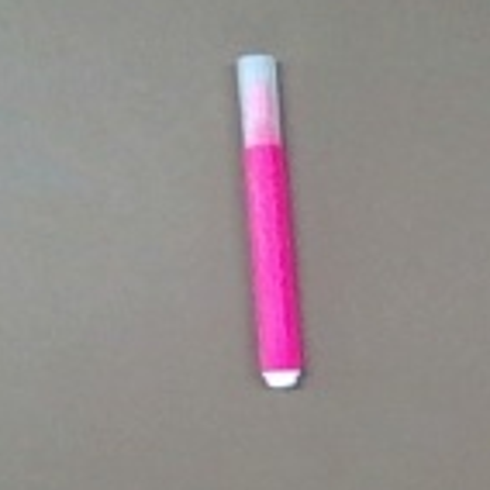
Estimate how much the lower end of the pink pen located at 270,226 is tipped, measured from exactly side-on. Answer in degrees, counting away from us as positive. -5
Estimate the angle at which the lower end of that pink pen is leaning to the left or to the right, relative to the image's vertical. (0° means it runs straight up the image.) 5° right
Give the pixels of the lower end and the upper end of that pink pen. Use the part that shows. 284,388 and 256,55
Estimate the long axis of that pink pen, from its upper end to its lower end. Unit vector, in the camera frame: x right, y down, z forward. (0.08, 0.99, -0.08)
